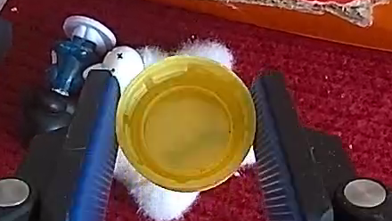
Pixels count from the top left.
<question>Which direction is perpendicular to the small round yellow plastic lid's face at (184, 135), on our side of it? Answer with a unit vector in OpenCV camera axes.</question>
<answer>[-0.14, -0.17, -0.98]</answer>
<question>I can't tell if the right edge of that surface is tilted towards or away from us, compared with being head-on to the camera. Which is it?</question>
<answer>towards us</answer>
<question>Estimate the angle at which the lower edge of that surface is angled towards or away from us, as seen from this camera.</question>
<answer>7 degrees towards us</answer>
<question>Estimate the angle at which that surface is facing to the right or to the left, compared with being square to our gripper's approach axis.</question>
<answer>13 degrees to the left</answer>
